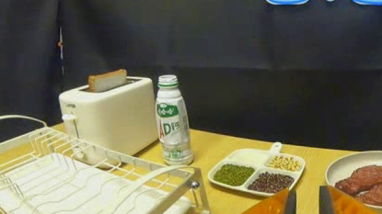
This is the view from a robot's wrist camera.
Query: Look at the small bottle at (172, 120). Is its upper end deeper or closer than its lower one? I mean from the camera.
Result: closer
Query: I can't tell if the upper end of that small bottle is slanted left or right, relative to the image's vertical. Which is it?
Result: left
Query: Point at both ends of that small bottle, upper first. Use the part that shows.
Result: (166, 74) and (180, 165)
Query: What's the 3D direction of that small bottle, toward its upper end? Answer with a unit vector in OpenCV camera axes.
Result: (-0.09, -0.97, -0.21)
